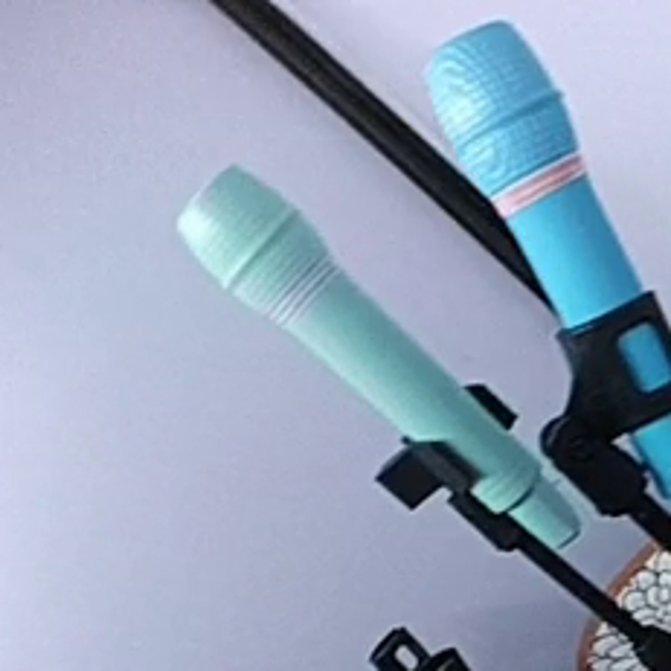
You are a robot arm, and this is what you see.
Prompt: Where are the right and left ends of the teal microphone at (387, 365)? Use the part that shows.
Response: (575, 537) and (200, 190)

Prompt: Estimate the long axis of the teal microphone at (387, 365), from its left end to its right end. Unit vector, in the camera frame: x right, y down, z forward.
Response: x=0.74, y=0.67, z=0.07

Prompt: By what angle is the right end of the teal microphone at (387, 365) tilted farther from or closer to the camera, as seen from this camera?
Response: Farther by 8°.

